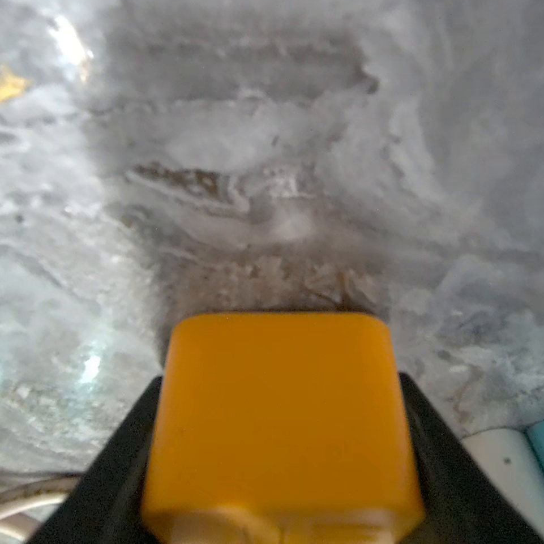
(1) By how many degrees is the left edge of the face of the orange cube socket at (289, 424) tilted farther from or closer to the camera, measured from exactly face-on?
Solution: 3° closer.
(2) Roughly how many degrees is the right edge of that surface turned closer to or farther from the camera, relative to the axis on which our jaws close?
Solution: 2° farther.
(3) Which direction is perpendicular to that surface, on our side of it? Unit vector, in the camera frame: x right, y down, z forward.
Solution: (0.01, -0.38, -0.92)
